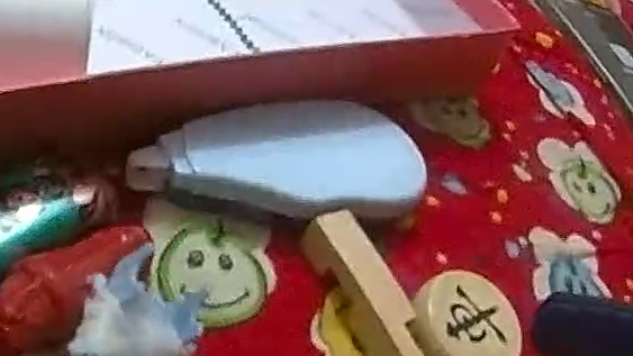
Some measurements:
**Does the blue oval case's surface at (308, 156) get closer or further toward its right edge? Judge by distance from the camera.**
Further

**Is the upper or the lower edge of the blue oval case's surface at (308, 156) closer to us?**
Lower

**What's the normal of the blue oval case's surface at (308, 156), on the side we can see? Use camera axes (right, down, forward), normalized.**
[0.38, -0.67, -0.63]

